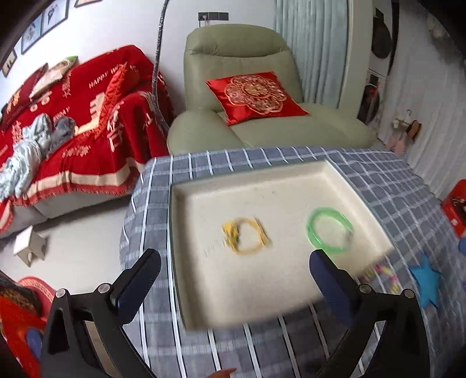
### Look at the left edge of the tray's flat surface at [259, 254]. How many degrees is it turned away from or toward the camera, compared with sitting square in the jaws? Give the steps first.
Normal (right, down, forward): [-0.01, -0.72, -0.69]
Line between the fingertips: [1.00, 0.01, 0.00]
Result: 1 degree away.

